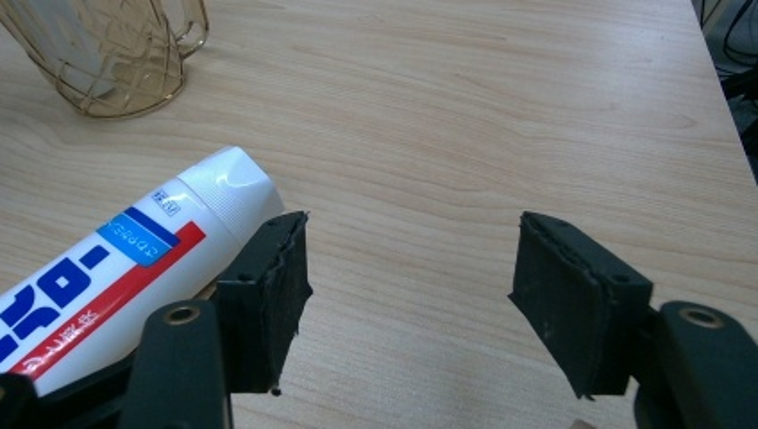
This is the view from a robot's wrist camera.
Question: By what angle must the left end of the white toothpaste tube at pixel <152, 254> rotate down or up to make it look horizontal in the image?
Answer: Turn it up by 38°

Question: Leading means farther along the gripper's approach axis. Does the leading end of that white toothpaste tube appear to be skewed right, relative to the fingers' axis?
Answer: Yes

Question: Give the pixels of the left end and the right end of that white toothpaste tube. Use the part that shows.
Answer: <1, 371> and <260, 169>

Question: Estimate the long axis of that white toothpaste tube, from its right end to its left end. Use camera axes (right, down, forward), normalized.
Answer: x=-0.67, y=0.65, z=-0.36

